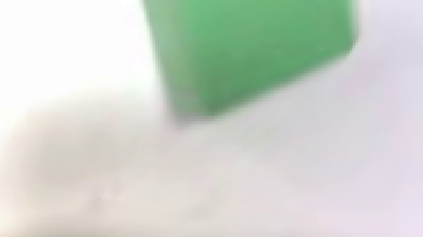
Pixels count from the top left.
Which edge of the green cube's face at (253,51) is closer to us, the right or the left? the left edge
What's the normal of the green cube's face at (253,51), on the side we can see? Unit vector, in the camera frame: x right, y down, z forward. x=0.25, y=0.13, z=-0.96
